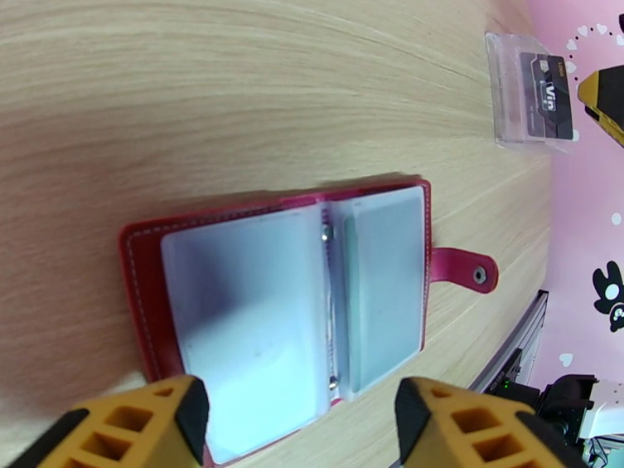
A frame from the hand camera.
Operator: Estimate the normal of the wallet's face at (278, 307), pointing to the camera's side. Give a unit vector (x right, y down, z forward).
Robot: (0.61, 0.12, -0.78)
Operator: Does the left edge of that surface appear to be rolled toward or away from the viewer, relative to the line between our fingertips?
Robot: Toward.
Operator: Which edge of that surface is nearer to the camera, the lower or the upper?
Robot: Upper.
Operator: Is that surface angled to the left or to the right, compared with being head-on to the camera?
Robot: Right.
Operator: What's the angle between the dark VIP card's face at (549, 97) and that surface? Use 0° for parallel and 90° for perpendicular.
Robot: 42 degrees.
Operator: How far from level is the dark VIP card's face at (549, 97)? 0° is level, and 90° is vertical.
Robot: 44 degrees.
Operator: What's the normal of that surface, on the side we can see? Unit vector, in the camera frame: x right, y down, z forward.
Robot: (-0.07, 0.21, -0.97)
